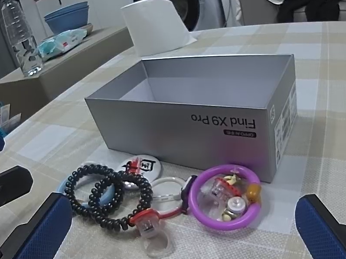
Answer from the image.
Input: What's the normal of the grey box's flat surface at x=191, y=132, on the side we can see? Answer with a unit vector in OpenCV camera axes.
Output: [-0.50, 0.57, -0.65]
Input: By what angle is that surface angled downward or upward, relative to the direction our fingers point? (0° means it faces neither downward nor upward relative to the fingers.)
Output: down by 23°
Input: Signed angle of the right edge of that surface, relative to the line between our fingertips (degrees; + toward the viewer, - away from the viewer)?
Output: 28
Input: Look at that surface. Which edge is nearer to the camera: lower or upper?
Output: upper
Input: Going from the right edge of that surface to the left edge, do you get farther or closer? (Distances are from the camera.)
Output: farther
